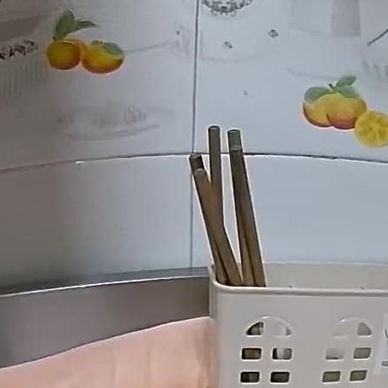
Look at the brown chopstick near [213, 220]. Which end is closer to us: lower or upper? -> upper
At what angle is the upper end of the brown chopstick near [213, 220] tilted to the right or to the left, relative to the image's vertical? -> 16 deg left
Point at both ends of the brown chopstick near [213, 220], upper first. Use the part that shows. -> [194, 154] and [231, 287]
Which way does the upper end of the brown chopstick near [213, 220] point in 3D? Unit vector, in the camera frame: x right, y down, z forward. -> (-0.24, -0.83, -0.51)
